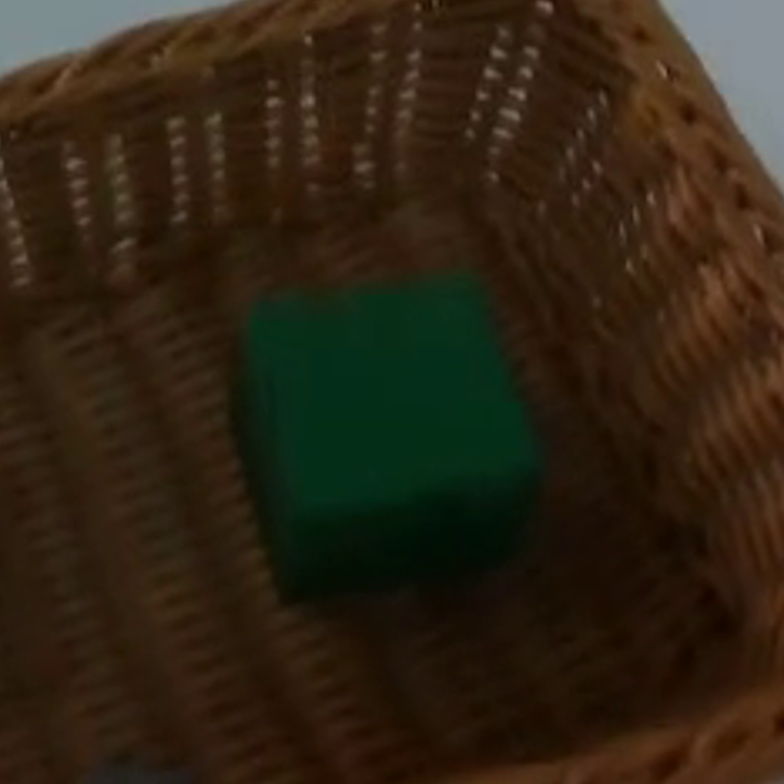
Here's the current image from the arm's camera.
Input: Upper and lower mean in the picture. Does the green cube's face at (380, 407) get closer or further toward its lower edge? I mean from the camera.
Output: Closer.
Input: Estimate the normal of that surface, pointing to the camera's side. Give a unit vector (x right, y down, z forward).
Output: x=0.12, y=-0.46, z=-0.88
